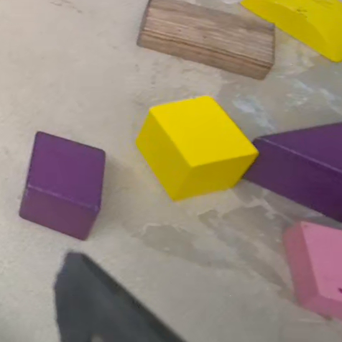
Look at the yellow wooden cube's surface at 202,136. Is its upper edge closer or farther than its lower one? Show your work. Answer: Normal (right, down, forward): x=0.30, y=-0.50, z=-0.81
Result: farther
